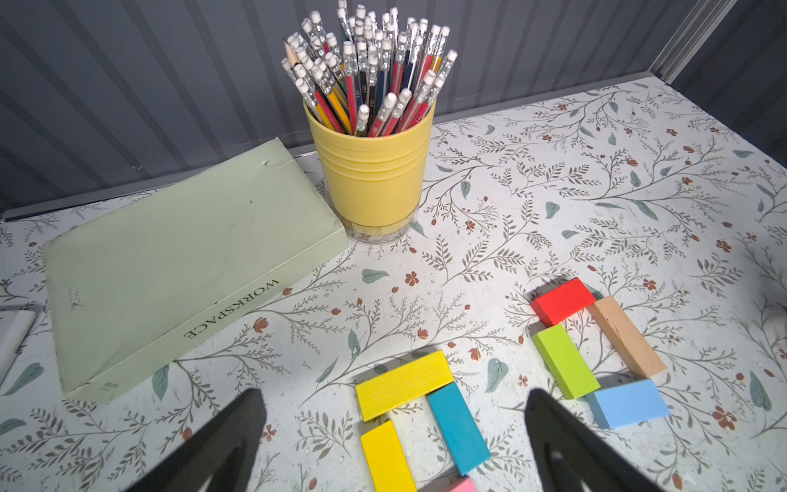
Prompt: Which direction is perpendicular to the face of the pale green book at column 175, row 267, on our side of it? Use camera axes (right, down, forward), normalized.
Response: x=0.03, y=-0.50, z=-0.86

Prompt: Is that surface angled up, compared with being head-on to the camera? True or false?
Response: True

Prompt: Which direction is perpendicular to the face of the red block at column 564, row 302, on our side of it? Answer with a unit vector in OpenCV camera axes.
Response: x=0.01, y=-0.50, z=-0.87

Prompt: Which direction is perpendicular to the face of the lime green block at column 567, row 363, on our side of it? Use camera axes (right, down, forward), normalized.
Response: x=-0.01, y=-0.51, z=-0.86

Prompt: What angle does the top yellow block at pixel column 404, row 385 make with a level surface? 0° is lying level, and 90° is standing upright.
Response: 0 degrees

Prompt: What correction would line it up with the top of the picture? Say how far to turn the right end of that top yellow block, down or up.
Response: Turn it 26 degrees down

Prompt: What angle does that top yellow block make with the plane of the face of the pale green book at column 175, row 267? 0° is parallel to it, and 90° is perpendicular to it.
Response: 1 degree

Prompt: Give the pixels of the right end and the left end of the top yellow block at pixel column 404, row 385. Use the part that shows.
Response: column 447, row 363 and column 359, row 407

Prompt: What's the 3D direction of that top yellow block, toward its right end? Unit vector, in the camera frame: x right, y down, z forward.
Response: x=0.92, y=-0.33, z=0.21

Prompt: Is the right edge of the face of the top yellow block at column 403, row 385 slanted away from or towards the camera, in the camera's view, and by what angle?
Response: 3 degrees away from the camera

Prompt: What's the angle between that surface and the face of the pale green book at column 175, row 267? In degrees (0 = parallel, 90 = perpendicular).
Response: 1 degree

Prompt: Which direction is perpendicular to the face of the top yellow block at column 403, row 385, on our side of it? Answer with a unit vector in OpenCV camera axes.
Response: x=0.01, y=-0.50, z=-0.86

